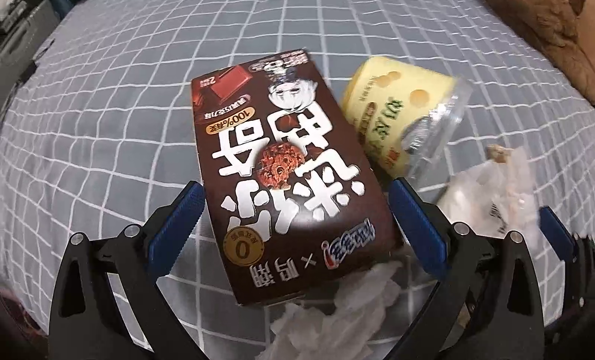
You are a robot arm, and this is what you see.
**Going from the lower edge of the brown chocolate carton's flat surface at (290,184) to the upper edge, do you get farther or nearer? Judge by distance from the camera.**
farther

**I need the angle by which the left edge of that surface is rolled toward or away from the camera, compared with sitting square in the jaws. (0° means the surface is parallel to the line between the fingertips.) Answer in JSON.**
{"direction": "away", "degrees": 3}

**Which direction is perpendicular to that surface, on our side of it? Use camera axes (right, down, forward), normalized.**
[-0.03, -0.29, -0.96]

